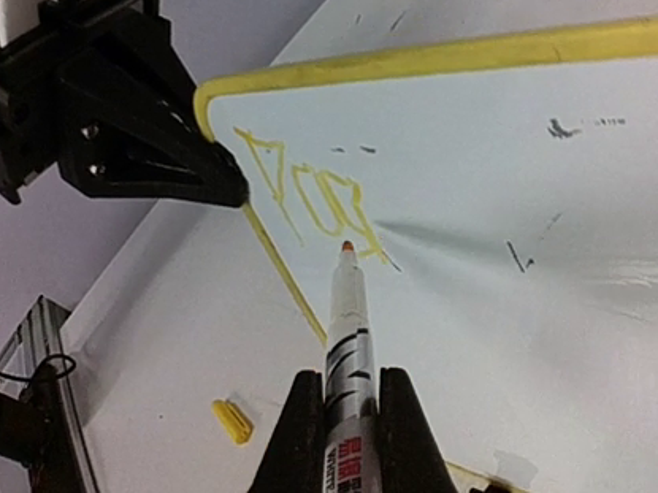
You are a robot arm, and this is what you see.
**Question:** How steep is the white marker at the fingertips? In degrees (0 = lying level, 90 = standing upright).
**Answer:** 26°

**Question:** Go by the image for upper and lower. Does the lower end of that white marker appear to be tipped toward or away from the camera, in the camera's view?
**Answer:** Toward

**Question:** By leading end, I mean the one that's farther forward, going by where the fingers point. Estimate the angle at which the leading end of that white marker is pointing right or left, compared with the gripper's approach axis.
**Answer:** 1° left

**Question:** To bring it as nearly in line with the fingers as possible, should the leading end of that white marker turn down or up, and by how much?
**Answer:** Turn it 16° up

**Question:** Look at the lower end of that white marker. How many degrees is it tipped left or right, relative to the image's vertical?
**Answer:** 1° right

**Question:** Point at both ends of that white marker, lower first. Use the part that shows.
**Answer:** (351, 492) and (348, 241)

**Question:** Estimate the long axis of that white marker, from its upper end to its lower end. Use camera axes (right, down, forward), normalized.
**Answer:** x=-0.03, y=0.42, z=-0.91

